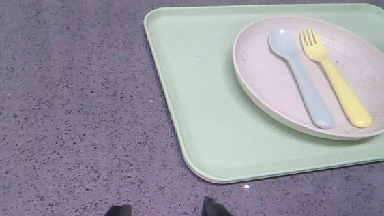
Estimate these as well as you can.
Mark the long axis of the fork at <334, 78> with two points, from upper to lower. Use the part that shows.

<304, 30> and <366, 127>

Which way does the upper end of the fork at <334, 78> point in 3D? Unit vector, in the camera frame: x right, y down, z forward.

(-0.20, -0.73, 0.66)

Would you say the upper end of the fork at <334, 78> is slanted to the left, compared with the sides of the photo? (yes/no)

yes

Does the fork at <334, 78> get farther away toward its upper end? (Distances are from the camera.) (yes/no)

yes

